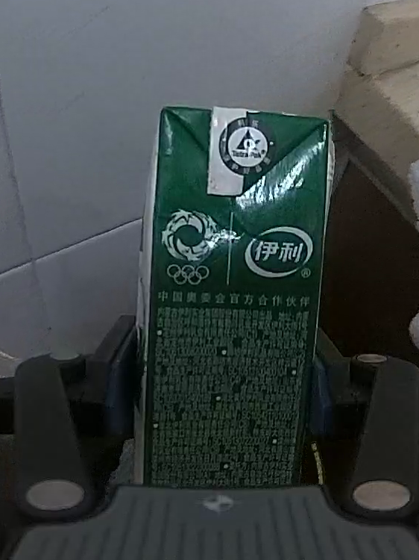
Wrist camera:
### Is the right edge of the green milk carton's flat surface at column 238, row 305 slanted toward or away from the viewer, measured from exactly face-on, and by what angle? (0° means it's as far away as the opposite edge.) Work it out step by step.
Normal (right, down, forward): x=0.02, y=0.10, z=-0.99
Result: Away by 4°.

